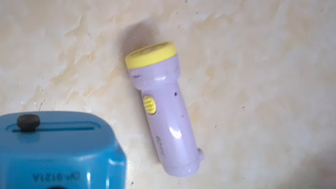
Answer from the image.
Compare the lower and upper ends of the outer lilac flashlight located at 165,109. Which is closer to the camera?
the upper end
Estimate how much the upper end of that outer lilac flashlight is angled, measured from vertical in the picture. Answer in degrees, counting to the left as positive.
15
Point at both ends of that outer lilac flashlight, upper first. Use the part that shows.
148,46 and 183,176
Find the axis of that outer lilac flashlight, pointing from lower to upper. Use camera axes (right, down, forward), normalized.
(-0.23, -0.92, -0.31)
